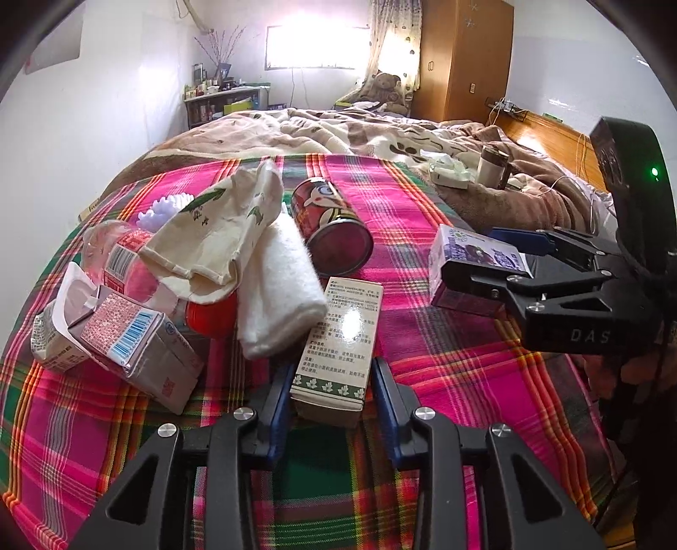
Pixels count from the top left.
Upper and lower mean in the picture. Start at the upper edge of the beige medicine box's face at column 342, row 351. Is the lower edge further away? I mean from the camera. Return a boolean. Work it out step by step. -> Normal (right, down, forward): [0.02, -0.72, -0.69]
Result: false
